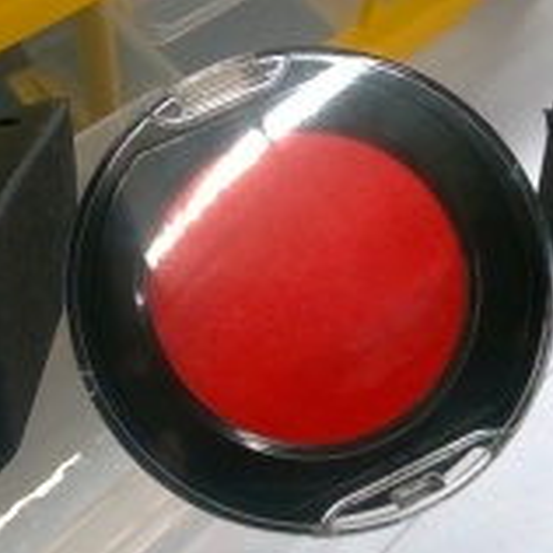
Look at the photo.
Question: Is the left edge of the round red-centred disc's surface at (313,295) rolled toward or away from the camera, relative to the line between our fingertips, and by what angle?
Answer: Toward by 2 degrees

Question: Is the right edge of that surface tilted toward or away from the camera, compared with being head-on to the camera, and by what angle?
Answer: Away by 6 degrees

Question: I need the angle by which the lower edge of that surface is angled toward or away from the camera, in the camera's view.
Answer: Toward by 6 degrees

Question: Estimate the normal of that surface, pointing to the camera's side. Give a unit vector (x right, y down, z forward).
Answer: (0.05, -0.12, -0.99)

